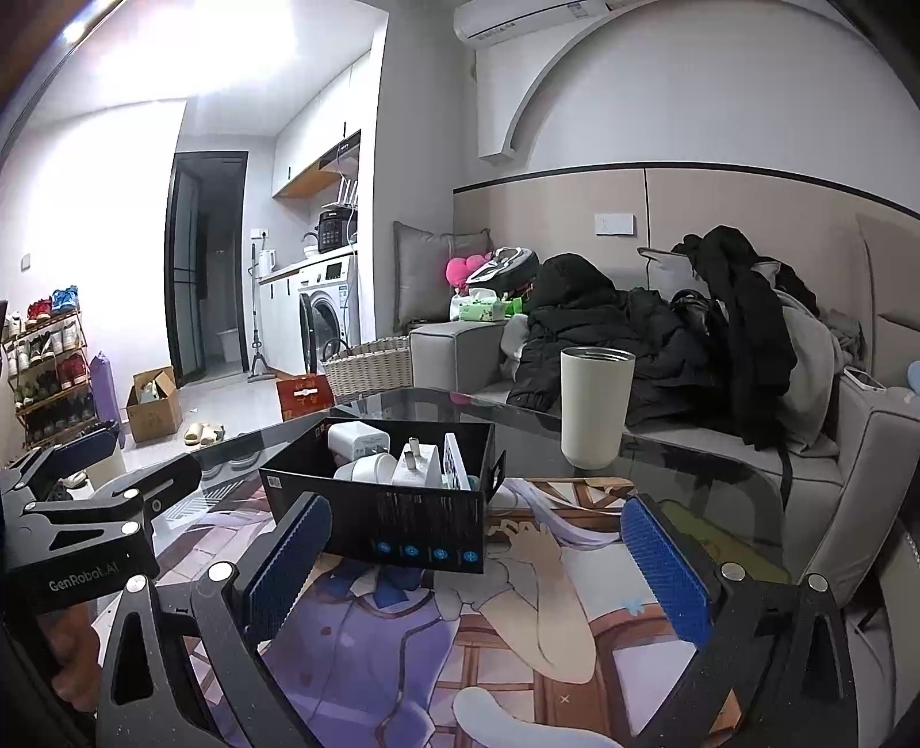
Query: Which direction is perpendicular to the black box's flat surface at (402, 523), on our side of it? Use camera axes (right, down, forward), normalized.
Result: x=-0.13, y=0.23, z=-0.96
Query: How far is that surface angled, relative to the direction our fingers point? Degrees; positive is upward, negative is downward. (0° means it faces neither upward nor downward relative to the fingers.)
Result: -3
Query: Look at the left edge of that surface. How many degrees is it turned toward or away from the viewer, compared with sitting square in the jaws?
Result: 5° away from the viewer
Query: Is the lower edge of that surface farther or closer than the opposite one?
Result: farther
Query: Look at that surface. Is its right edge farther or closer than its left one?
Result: closer
